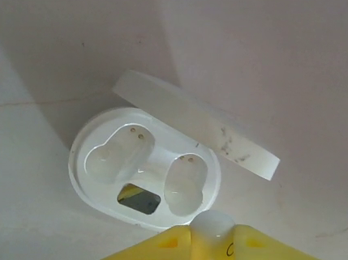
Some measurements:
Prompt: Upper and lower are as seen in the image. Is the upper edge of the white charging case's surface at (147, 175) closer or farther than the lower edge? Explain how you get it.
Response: Normal (right, down, forward): (0.27, 0.18, -0.95)
Result: Closer.

